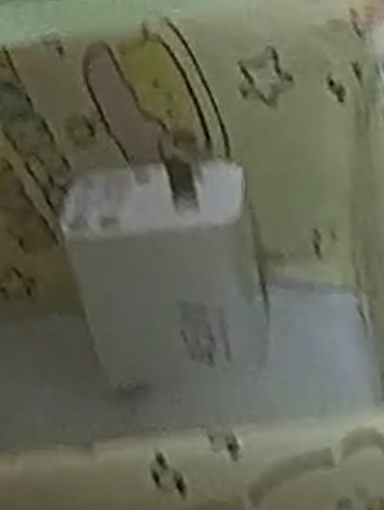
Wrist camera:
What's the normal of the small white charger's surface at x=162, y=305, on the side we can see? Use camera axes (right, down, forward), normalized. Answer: [-0.08, 0.64, -0.76]
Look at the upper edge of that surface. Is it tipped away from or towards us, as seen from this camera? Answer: Towards
